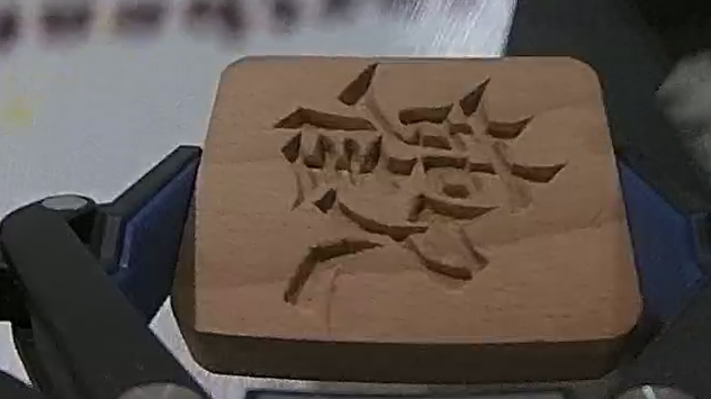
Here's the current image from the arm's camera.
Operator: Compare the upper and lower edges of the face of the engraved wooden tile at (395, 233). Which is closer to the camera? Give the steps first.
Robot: Normal (right, down, forward): [-0.05, -0.57, -0.82]
Result: lower
